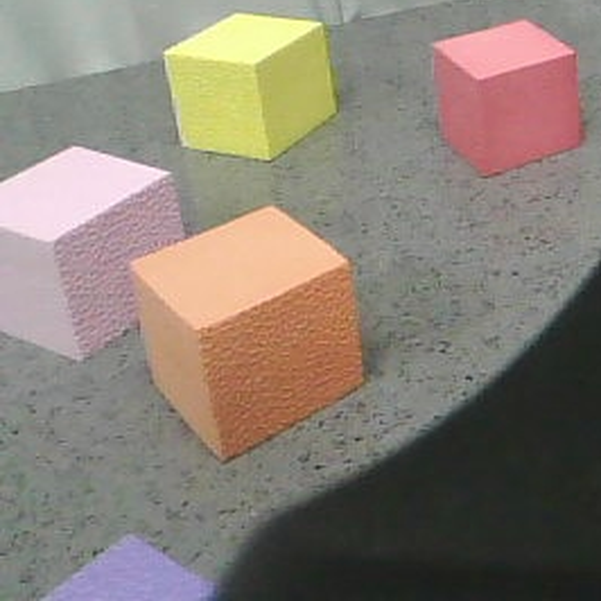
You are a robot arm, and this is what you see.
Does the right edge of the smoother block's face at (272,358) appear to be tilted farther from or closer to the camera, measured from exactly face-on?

Farther.

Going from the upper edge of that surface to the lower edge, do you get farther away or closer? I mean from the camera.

Farther away.

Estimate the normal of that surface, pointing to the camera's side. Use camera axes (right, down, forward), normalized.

(0.48, 0.42, -0.77)

